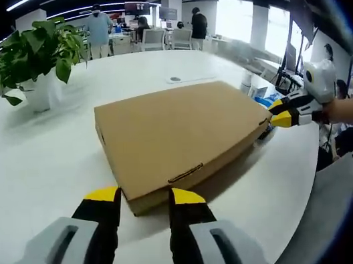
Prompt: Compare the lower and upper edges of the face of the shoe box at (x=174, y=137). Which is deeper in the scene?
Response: Upper.

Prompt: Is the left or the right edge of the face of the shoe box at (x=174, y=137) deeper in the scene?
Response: Right.

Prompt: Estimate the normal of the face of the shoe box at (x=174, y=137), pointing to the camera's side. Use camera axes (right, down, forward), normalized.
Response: [0.13, -0.72, -0.69]

